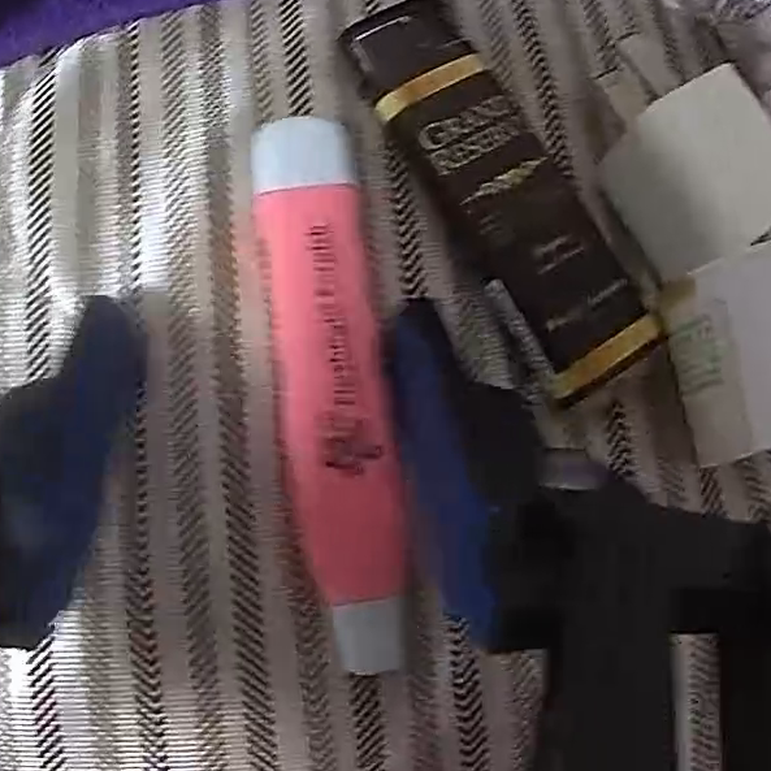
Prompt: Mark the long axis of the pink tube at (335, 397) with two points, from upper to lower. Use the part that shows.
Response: (296, 117) and (371, 674)

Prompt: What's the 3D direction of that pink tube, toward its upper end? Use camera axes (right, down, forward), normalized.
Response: [-0.15, -0.99, 0.07]

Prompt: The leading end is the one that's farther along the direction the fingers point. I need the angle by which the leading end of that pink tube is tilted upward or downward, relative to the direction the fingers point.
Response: upward by 50 deg

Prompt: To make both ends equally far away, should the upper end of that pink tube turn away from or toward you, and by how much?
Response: turn it toward me by 4 deg

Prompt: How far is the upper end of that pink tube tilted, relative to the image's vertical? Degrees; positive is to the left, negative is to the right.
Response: 8

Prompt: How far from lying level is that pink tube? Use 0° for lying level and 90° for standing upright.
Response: 3 deg

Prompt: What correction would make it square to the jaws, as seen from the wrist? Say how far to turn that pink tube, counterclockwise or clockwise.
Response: turn it clockwise by 8 deg

